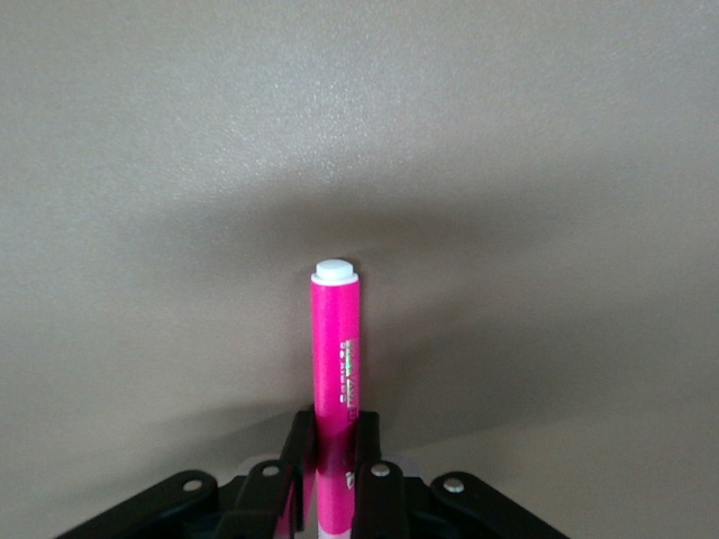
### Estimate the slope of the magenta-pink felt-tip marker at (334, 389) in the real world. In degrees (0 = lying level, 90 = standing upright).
1°.

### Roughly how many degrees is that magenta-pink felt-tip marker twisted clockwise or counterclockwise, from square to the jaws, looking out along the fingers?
2° clockwise.

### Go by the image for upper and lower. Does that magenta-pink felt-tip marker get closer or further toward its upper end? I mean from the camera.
Closer.

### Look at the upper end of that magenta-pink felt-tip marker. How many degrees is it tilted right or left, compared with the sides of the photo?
0°.

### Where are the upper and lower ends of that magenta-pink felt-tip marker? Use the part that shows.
(335, 259) and (334, 538)

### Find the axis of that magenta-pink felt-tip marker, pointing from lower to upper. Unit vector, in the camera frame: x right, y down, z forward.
[0.02, -0.97, -0.26]

